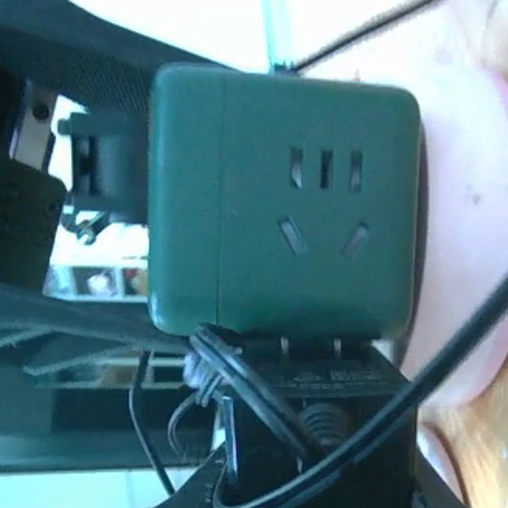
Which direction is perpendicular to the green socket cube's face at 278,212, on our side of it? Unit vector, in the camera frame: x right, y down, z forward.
[0.01, -0.04, -1.00]
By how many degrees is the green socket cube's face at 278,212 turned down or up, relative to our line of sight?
6 degrees up
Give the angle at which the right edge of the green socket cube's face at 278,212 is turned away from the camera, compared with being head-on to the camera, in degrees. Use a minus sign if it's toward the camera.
2
